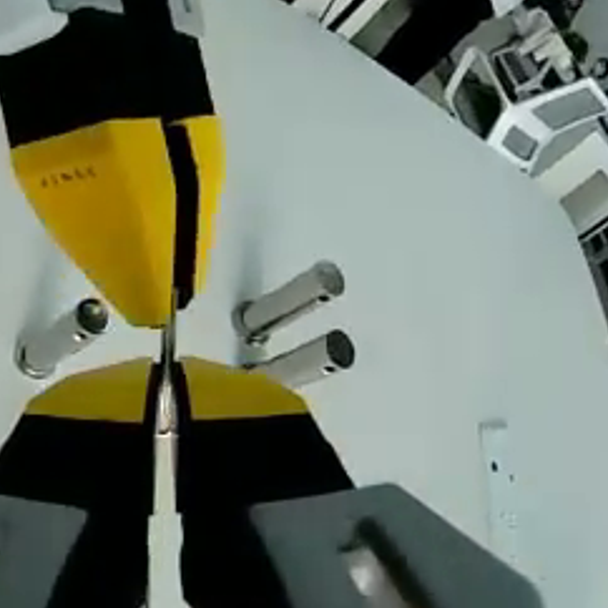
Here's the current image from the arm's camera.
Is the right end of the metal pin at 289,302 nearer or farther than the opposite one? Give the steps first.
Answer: Ends: right 340,271; left 236,331
Axis, left to right (right, down, forward): [0.68, -0.38, -0.63]
Result: Nearer
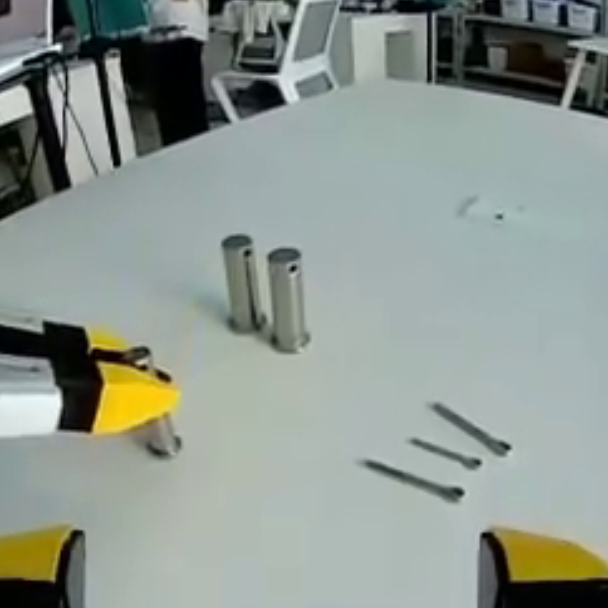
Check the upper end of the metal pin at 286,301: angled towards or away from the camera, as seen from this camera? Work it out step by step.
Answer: Ends: upper 283,249; lower 289,353
Axis, lower to upper (right, down, forward): [-0.04, -0.84, -0.54]
Result: Towards
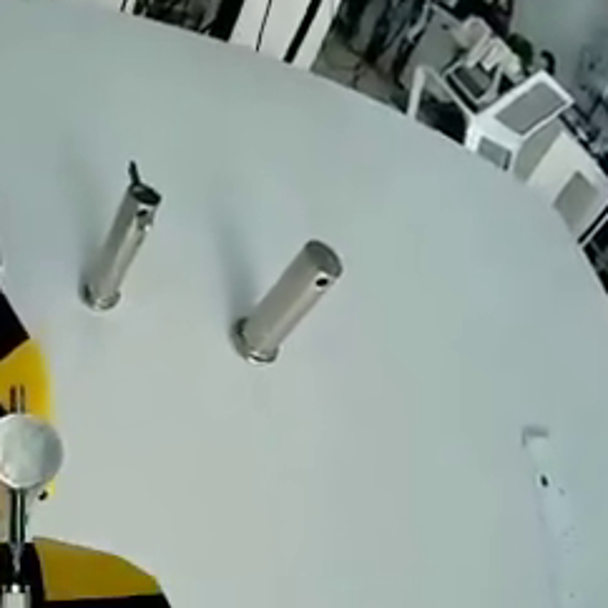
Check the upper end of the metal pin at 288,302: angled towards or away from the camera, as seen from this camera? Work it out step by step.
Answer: Ends: upper 330,249; lower 244,354
Axis, lower to upper (right, down, forward): [0.55, -0.60, -0.58]
Result: Towards
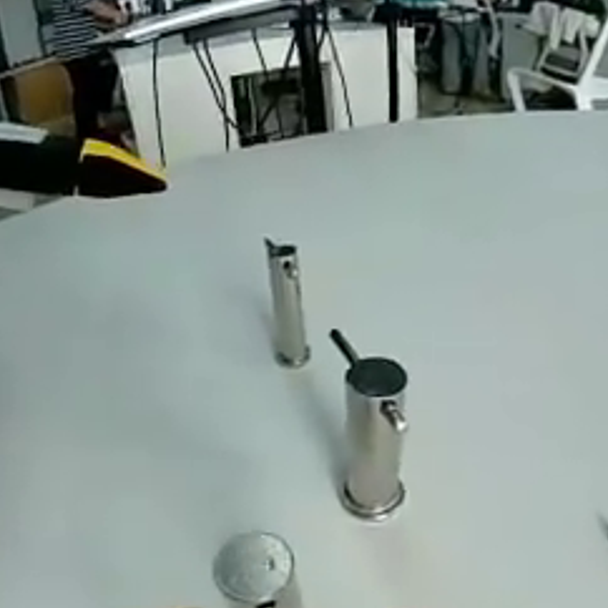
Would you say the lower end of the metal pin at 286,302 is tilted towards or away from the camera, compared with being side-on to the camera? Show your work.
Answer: Ends: lower 292,366; upper 280,238
Axis, upper to lower (right, down, forward): [0.06, 0.82, 0.57]
Result: Away
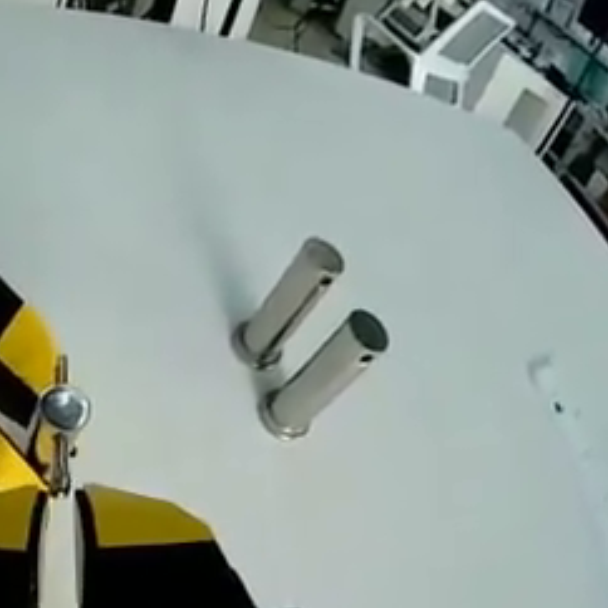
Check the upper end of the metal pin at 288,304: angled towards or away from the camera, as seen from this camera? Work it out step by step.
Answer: Ends: upper 331,244; lower 243,361
Axis, lower to upper (right, down, forward): [0.50, -0.63, -0.59]
Result: Towards
